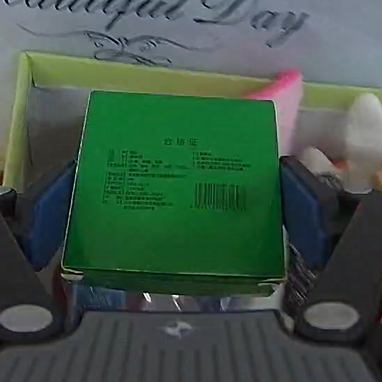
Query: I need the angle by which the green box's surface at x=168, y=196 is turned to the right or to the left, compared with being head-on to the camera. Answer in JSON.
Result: {"direction": "right", "degrees": 1}
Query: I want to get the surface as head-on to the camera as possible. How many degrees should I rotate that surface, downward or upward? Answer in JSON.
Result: {"turn": "down", "degrees": 21}
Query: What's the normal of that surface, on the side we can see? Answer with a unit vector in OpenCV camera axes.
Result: x=0.06, y=-0.36, z=-0.93
